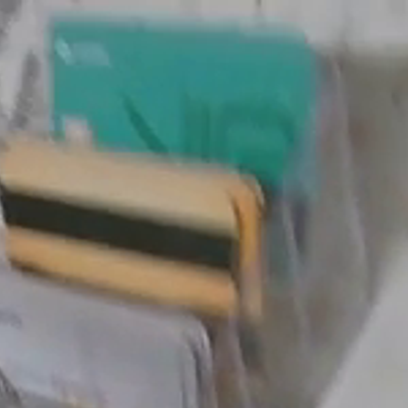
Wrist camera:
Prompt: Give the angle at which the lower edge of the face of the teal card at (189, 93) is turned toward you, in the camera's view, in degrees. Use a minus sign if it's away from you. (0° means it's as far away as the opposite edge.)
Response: -2

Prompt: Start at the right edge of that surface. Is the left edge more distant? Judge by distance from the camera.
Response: Yes

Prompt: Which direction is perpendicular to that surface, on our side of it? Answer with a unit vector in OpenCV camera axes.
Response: x=-0.61, y=0.09, z=-0.79

